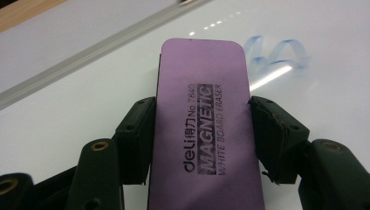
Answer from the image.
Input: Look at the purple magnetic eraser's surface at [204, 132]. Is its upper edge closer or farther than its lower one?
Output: Farther
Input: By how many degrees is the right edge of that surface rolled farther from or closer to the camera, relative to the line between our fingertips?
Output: 3 deg farther
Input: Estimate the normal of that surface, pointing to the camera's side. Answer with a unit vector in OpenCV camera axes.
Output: (0.05, -0.39, -0.92)
